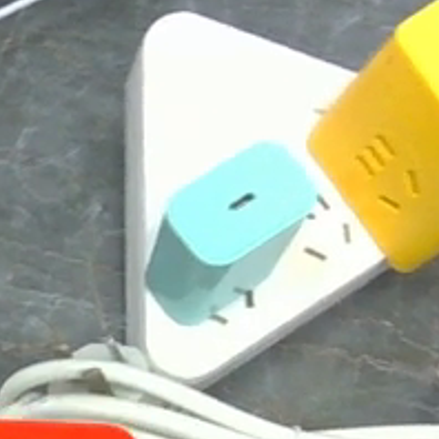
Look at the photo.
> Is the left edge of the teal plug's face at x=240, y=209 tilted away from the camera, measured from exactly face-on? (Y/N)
N
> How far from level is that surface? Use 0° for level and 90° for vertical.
9 degrees
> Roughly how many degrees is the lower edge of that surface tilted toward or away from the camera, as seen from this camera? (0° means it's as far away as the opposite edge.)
29 degrees toward the camera
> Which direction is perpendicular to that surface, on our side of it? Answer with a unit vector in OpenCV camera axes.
(0.24, -0.46, -0.85)
